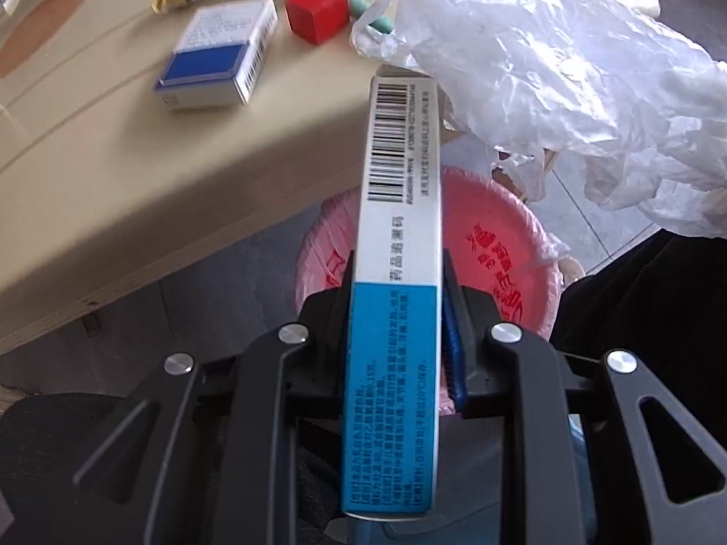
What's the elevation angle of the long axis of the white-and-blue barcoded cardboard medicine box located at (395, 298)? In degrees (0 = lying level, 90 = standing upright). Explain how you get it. Ends: upper (402, 71); lower (389, 520)
Axis, lower to upper (right, down, forward): (0.06, -0.96, 0.27)
Up: (-0.10, -0.25, -0.96)
Result: 2 deg
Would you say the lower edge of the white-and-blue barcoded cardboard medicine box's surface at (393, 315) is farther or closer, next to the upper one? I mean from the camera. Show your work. Normal (right, down, forward): (-0.09, -0.28, -0.96)
Result: Closer
